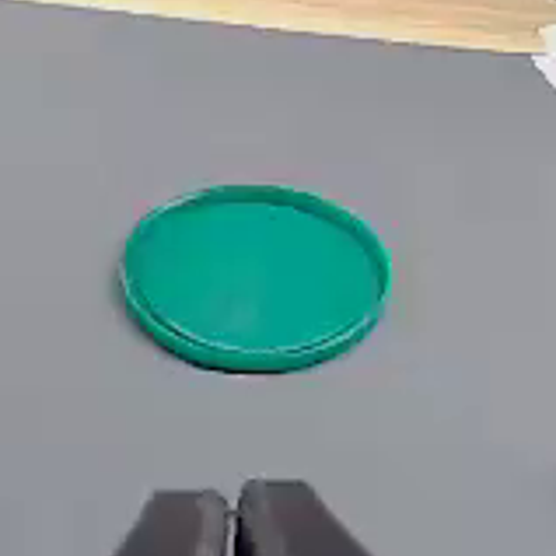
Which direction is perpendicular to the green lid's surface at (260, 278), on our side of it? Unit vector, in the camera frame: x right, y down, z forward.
(0.10, -0.72, -0.68)
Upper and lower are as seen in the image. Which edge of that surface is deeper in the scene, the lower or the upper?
upper
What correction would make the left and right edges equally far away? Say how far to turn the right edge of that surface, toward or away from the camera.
turn it toward the camera by 8°
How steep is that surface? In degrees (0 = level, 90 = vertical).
0°
